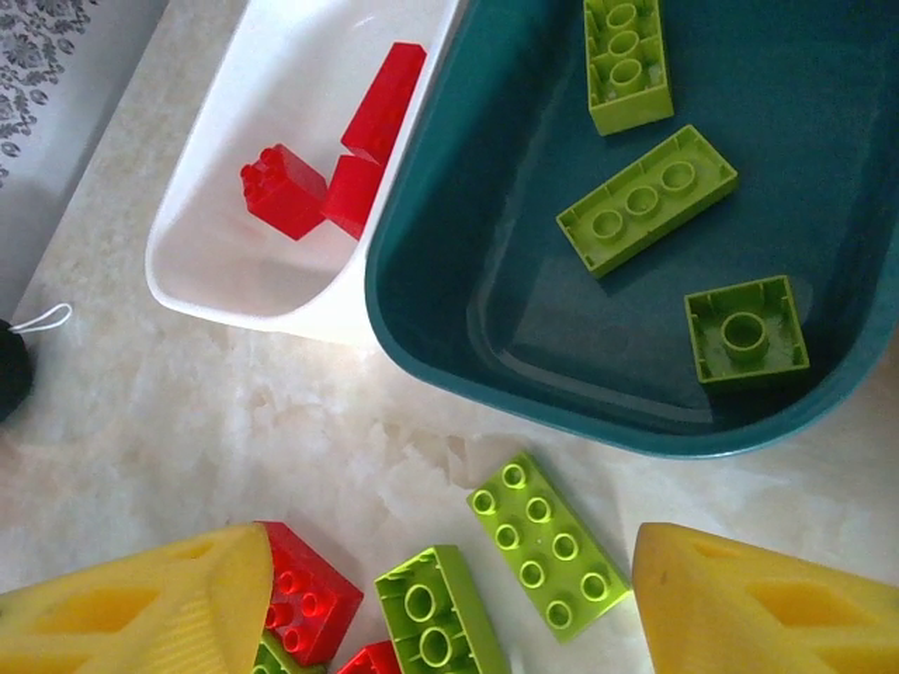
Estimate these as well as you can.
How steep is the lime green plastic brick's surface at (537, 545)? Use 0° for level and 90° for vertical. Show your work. Normal (right, down, forward): x=-0.47, y=-0.33, z=-0.82
Up: x=-0.49, y=-0.30, z=-0.82
Result: 2°
